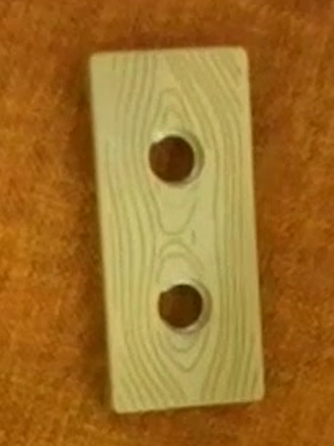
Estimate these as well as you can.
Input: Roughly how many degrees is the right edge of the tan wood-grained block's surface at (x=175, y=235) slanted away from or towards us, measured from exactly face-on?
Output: away from us by 16 deg
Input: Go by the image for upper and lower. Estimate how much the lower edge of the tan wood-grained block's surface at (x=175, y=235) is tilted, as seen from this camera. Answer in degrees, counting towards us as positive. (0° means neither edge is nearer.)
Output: 5
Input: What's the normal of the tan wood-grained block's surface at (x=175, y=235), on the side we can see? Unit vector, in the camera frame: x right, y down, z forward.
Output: [0.27, -0.09, -0.96]
